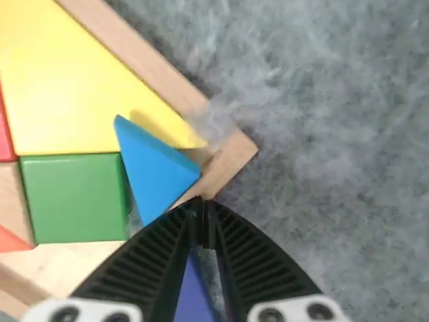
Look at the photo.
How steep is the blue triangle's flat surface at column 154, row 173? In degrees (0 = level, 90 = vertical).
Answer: 11°
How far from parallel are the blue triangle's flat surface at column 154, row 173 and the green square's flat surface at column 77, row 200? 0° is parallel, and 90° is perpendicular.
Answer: 12°
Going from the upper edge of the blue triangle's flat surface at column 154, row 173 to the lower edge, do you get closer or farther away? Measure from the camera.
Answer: farther away
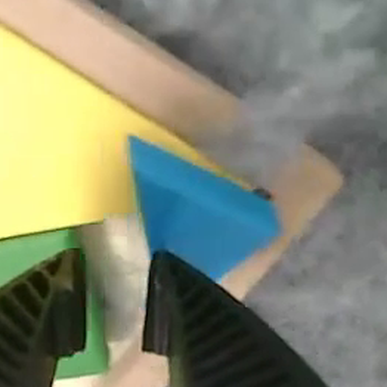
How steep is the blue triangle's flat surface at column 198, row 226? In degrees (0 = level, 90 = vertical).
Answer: 22°
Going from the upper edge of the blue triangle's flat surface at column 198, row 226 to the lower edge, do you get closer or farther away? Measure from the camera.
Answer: farther away
